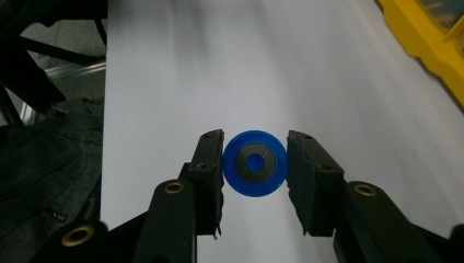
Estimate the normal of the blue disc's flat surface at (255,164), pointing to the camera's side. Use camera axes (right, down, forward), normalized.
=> x=0.04, y=-0.14, z=-0.99
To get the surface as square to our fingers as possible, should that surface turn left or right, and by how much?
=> Turn it 2° left
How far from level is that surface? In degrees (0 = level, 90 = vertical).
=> 20°
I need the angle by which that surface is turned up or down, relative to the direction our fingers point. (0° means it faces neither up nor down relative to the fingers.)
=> 25° up
